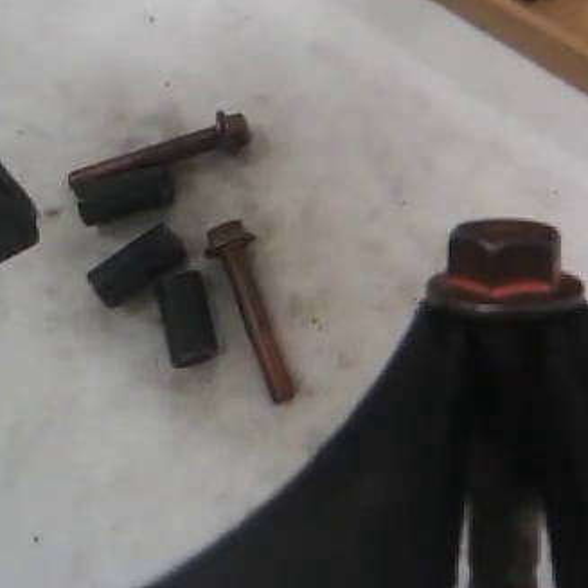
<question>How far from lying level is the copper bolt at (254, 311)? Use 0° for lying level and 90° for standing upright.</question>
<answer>4°.</answer>
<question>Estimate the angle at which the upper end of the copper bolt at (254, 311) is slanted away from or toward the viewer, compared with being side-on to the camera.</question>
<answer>7° away.</answer>
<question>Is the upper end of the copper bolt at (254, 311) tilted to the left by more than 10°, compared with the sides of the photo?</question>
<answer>Yes.</answer>
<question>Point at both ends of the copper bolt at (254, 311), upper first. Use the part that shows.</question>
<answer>(223, 223) and (285, 402)</answer>
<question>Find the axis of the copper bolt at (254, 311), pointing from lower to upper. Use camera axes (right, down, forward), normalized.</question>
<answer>x=-0.35, y=-0.93, z=0.13</answer>
